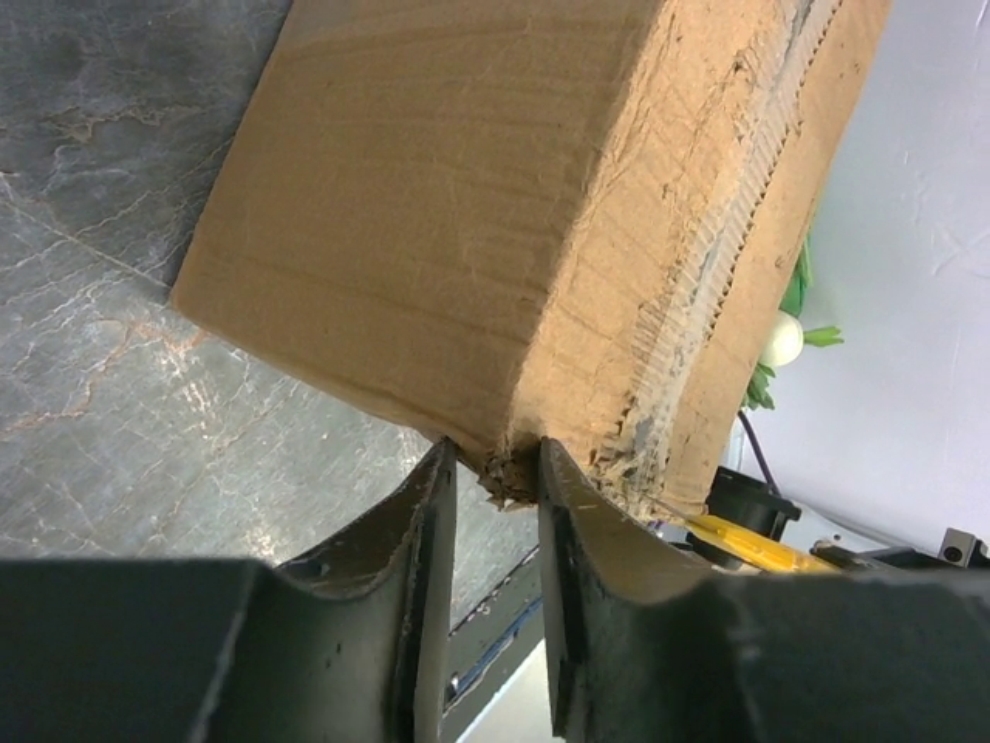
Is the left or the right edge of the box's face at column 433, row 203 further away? The left edge
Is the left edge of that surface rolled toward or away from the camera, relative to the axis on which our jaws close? Away from the camera
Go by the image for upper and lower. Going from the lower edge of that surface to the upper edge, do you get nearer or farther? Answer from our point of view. Farther
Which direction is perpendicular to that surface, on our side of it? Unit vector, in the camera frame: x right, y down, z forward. [-0.57, -0.18, -0.80]
